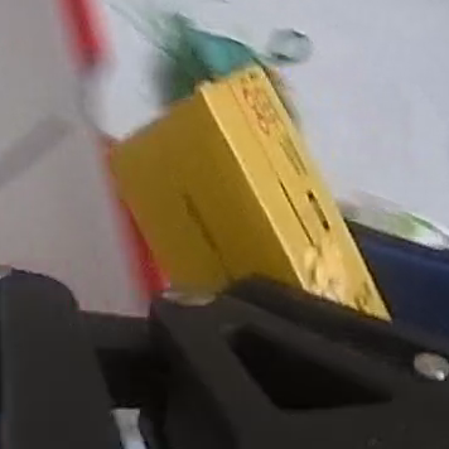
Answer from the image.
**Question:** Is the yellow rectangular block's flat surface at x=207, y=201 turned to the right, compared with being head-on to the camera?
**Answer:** no

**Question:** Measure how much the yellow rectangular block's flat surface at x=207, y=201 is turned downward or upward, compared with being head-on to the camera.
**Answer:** down by 18 deg

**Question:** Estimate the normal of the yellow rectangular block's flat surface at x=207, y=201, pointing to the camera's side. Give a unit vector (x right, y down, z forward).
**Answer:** [-0.46, 0.28, -0.84]

